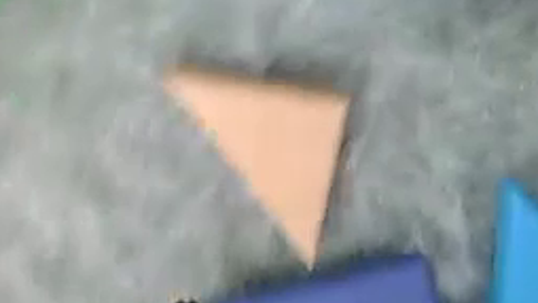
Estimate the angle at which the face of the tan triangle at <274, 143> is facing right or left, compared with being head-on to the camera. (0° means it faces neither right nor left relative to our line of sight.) 3° left
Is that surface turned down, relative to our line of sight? yep
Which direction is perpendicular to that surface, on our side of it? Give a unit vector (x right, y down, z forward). (-0.06, 0.42, -0.90)
